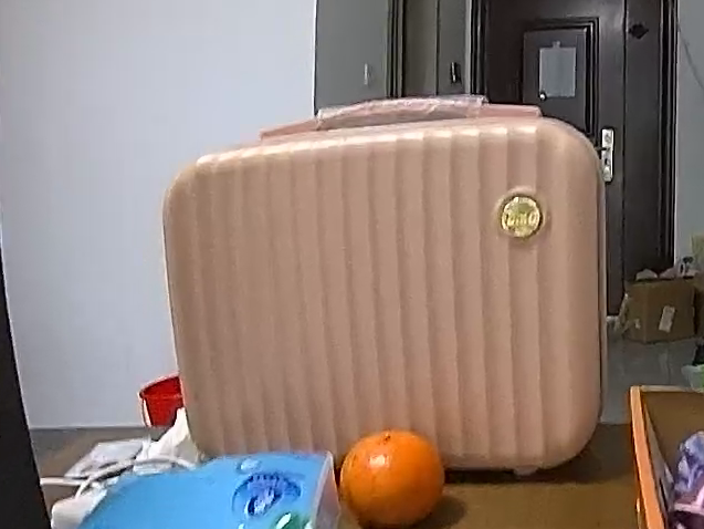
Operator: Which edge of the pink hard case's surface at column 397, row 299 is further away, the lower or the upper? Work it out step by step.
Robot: Normal (right, down, forward): [-0.31, 0.12, -0.94]
Result: the lower edge
